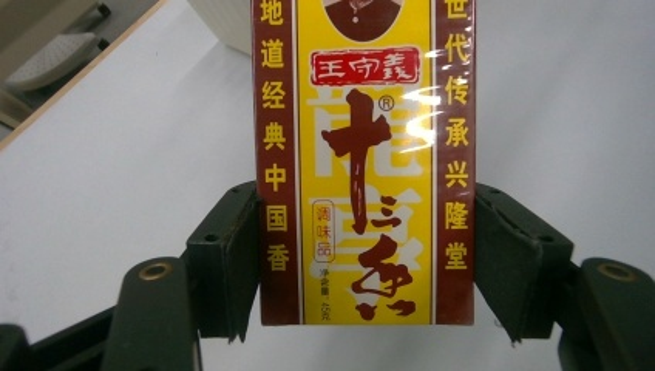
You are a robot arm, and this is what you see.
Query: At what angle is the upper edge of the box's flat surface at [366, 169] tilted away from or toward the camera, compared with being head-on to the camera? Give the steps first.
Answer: Normal (right, down, forward): [-0.04, 0.08, -1.00]
Result: 2° toward
